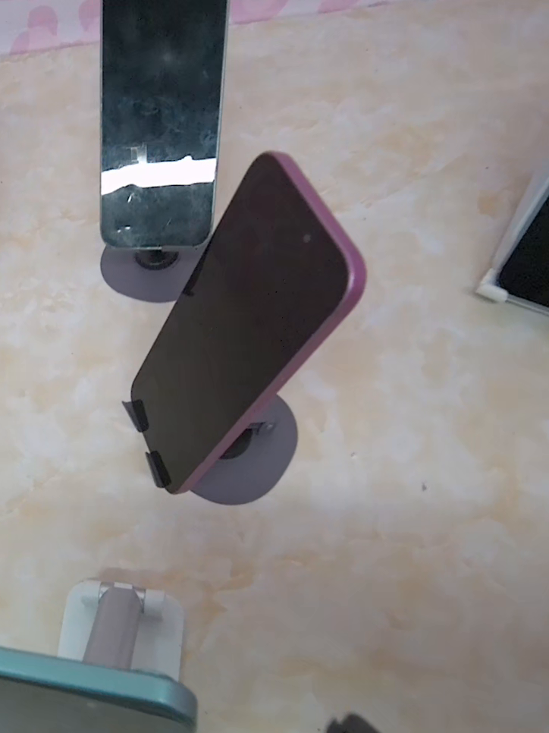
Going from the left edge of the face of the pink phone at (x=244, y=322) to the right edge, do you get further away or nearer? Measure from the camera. Nearer.
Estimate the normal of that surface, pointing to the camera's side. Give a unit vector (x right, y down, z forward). [-0.72, 0.02, -0.69]
